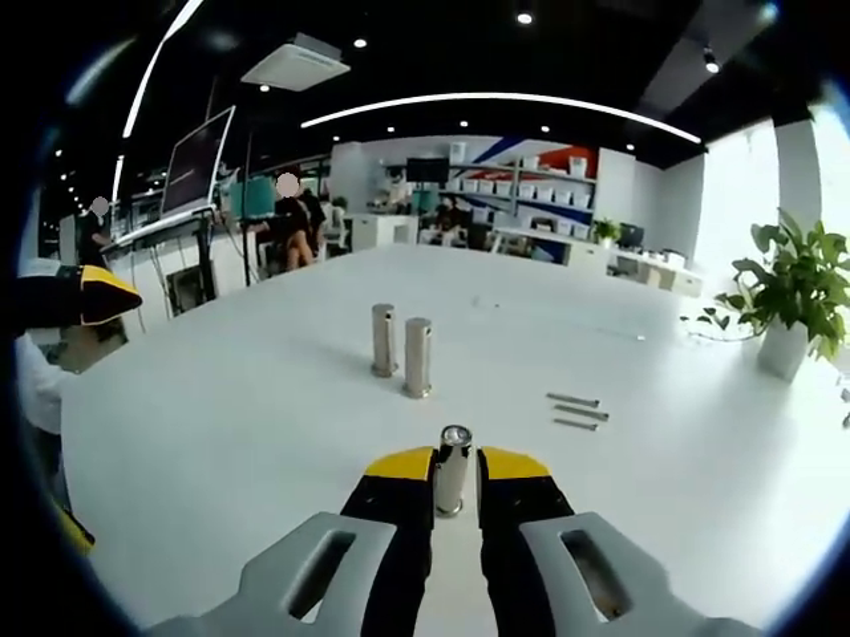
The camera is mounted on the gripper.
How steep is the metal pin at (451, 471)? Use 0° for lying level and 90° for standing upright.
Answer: 83 degrees
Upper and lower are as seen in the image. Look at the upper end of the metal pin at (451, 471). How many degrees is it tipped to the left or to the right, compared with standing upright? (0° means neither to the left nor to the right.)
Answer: 2 degrees to the left
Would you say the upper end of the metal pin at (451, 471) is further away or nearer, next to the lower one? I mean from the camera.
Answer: nearer
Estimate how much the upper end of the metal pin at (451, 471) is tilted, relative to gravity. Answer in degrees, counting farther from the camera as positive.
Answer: 6
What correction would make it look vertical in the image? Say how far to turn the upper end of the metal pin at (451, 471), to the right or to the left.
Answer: turn it 7 degrees to the left
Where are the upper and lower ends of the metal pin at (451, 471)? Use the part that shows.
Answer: (457, 425) and (446, 517)
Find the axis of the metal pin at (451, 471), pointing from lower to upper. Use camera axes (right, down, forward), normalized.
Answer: x=0.04, y=-0.96, z=-0.28
